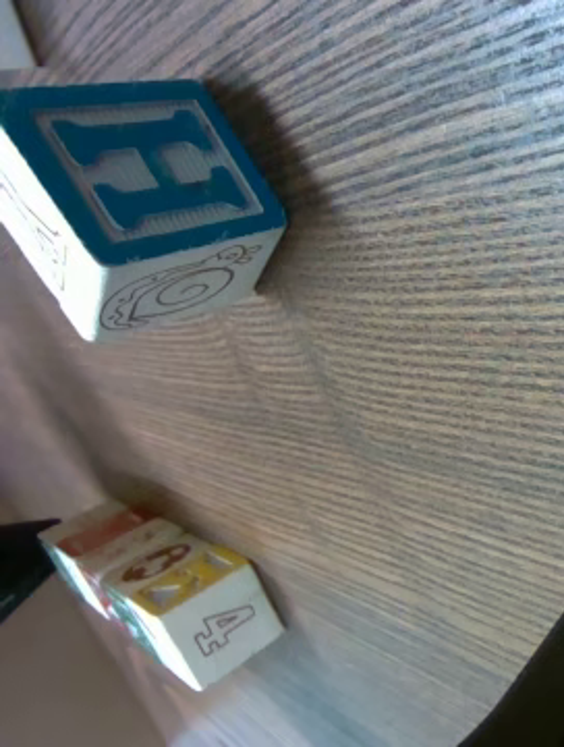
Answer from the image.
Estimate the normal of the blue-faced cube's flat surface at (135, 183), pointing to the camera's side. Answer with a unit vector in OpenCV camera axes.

[0.22, -0.33, -0.92]

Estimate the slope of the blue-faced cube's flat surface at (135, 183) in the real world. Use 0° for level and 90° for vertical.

89 degrees

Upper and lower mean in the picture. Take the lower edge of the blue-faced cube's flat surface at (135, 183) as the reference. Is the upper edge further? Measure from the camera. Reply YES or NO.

YES

